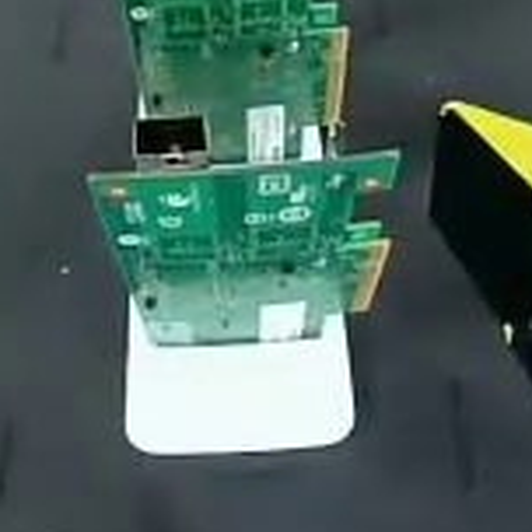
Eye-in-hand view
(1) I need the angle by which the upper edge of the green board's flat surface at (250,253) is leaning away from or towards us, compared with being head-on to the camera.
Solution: 65 deg towards
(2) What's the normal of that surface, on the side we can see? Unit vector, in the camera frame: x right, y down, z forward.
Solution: (0.08, 0.91, -0.41)
